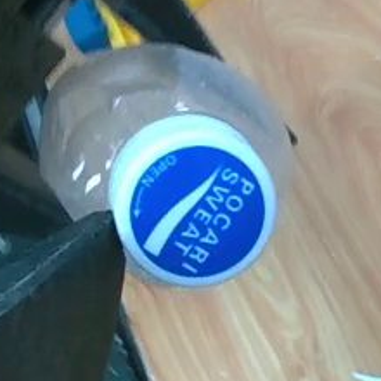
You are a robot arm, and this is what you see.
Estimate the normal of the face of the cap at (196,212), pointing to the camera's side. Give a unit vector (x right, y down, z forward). x=0.07, y=0.19, z=-0.98
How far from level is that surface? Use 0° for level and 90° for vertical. 50 degrees
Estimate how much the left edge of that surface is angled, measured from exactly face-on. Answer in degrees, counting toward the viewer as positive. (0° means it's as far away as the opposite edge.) 5
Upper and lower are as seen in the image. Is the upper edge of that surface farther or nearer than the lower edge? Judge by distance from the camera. Nearer
